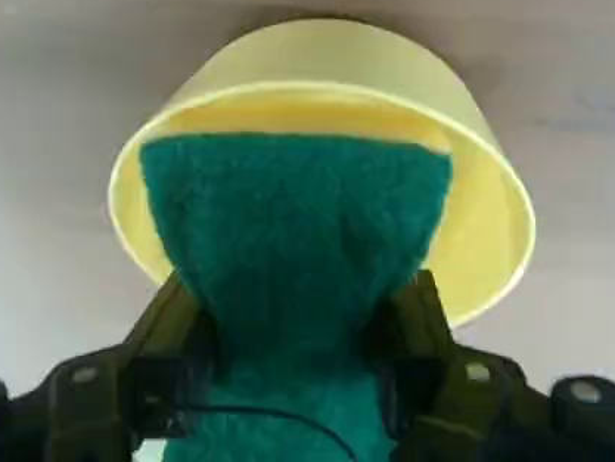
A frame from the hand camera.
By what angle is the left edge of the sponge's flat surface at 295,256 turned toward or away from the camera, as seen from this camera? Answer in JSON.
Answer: {"direction": "away", "degrees": 1}
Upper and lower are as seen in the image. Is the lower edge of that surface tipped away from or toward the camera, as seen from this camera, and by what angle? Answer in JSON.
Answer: {"direction": "away", "degrees": 23}
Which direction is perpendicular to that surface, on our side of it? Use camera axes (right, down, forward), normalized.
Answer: [0.00, 0.35, -0.94]
